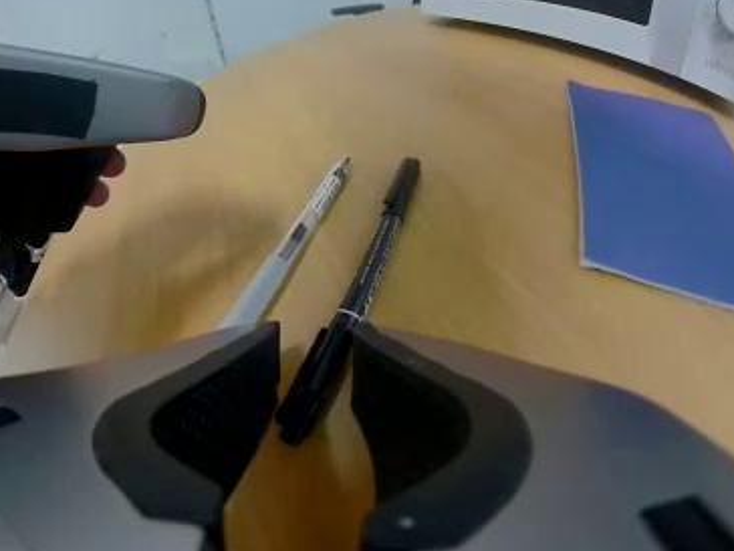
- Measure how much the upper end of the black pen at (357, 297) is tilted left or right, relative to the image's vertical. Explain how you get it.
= Ends: upper (414, 159); lower (285, 442)
Result: 25 degrees right.
